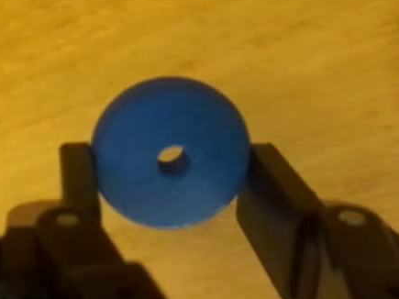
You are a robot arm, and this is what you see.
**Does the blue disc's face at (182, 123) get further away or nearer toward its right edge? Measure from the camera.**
further away

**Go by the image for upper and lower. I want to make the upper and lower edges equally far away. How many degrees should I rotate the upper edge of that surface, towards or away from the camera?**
turn it away from the camera by 8 degrees

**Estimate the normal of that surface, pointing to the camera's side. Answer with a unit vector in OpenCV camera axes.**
x=0.16, y=0.18, z=-0.97

